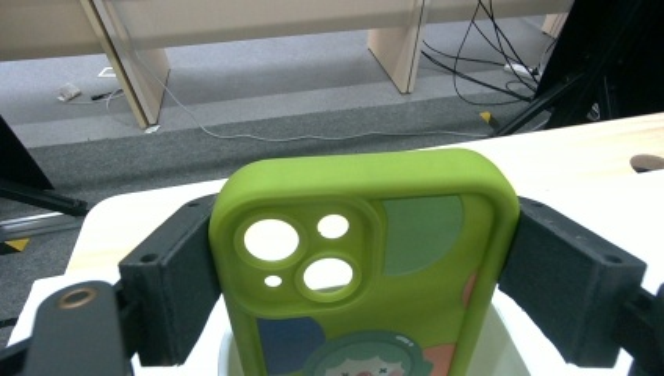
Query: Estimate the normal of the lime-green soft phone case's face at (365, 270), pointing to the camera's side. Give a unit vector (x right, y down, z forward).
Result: [0.09, 0.44, -0.90]
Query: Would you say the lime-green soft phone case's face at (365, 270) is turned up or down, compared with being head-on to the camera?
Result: down
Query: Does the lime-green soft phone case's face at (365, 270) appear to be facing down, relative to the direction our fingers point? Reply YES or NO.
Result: YES
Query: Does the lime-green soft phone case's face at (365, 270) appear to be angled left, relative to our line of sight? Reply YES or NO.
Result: NO
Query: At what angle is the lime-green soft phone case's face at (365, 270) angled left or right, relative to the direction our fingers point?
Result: right by 5°
